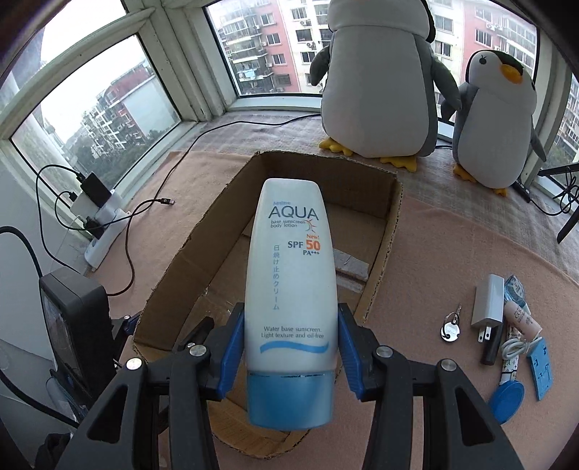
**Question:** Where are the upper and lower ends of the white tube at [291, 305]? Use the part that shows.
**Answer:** [291, 178] and [291, 430]

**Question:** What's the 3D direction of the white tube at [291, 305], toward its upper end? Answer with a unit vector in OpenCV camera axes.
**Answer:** x=0.00, y=-0.88, z=0.47

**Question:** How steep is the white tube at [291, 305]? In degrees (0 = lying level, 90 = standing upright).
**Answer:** 5°

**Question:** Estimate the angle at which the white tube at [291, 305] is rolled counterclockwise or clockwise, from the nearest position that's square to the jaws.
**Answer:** 0°

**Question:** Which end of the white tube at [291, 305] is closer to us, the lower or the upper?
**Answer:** the lower end

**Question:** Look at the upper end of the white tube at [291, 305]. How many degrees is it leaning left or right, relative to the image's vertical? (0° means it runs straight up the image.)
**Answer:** 0°

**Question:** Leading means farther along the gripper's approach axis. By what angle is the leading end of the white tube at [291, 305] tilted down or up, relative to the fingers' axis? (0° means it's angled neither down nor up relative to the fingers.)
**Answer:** 51° up

